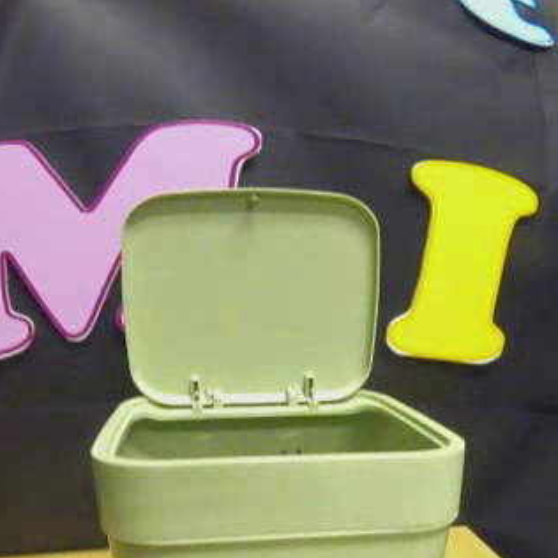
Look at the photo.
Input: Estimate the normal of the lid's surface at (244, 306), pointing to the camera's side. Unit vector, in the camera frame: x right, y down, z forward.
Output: [0.18, -0.03, -0.98]
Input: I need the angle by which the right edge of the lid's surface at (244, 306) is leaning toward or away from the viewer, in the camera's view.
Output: 7 deg away
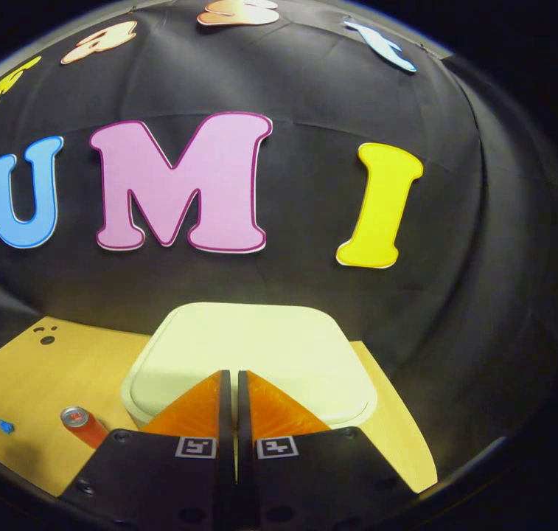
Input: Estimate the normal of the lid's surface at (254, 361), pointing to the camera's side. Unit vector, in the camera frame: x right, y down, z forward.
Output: [0.08, -0.95, -0.29]
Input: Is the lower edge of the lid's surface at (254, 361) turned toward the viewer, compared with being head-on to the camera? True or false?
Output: True
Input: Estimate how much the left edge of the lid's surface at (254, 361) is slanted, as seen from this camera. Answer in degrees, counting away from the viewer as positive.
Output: -6
